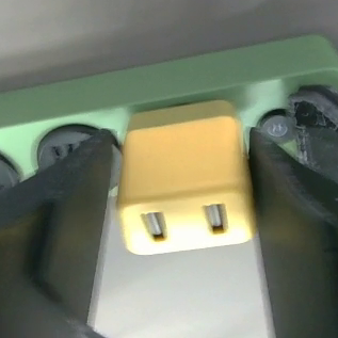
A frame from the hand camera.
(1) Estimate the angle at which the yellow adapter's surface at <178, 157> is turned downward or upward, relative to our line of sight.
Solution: 42 degrees up
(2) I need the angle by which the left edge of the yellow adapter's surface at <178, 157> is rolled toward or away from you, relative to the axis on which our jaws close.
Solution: 8 degrees away
